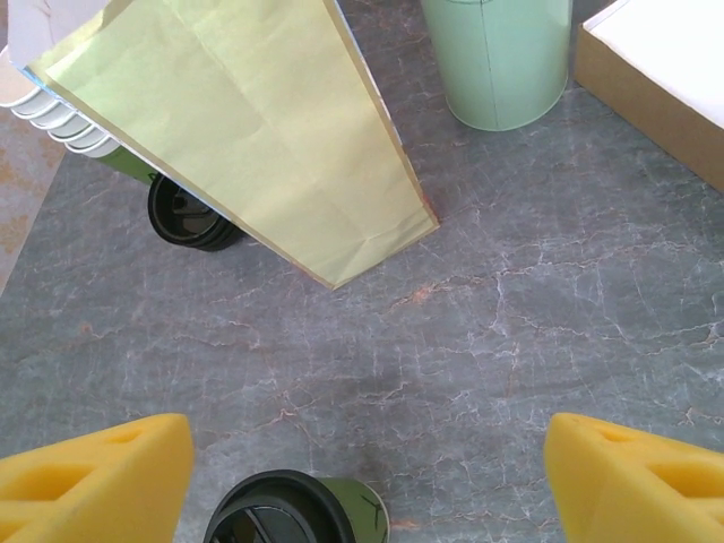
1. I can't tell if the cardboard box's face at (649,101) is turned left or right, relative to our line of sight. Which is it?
Left.
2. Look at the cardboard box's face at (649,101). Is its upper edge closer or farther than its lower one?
Closer.
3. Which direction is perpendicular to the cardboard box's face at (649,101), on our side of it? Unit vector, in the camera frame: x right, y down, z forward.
[-0.80, 0.59, 0.11]
